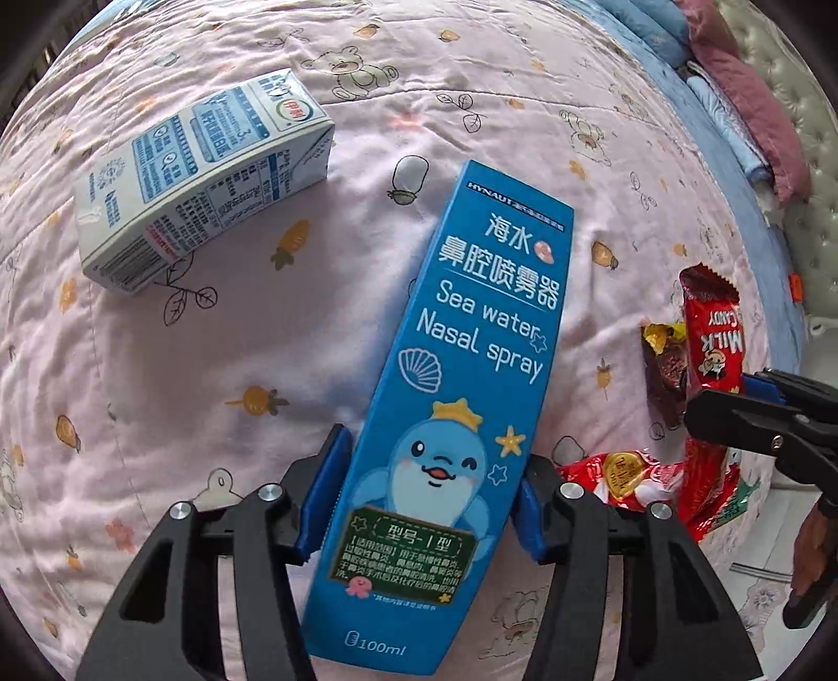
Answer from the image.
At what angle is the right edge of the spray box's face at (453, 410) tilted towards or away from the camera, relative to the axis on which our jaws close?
8 deg away

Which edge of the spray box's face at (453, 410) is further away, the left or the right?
right

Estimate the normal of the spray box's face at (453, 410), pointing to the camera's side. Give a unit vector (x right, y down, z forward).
(0.15, -0.22, -0.96)

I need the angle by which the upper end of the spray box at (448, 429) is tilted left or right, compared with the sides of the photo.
18 deg right

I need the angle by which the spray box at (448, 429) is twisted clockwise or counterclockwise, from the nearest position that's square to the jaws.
20 deg clockwise

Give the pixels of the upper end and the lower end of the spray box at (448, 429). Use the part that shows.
(517, 171) and (356, 673)

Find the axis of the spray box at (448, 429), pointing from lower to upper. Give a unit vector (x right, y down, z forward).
(0.31, -0.91, 0.27)

